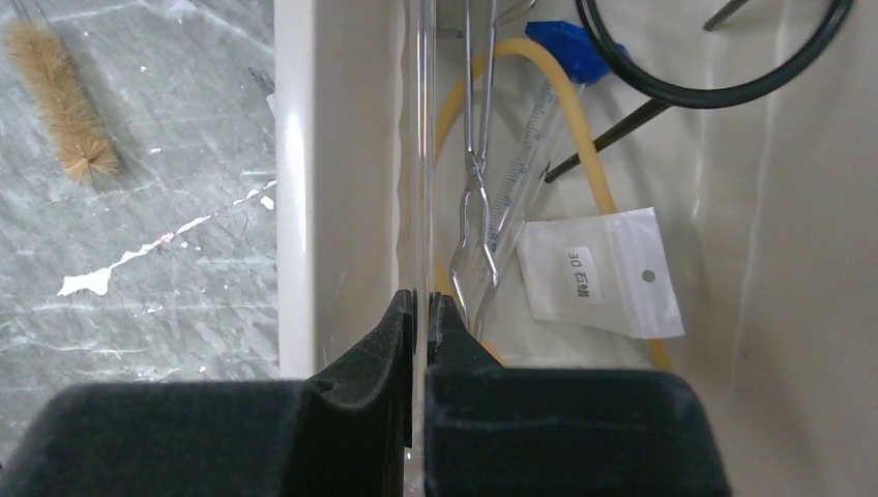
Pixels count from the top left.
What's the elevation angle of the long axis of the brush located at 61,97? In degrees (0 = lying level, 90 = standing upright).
4°

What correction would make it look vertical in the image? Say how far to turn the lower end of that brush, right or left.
turn it 24° left

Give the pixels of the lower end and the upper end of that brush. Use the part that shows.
96,178 and 17,2

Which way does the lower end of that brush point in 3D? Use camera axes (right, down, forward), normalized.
(0.38, 0.93, 0.04)

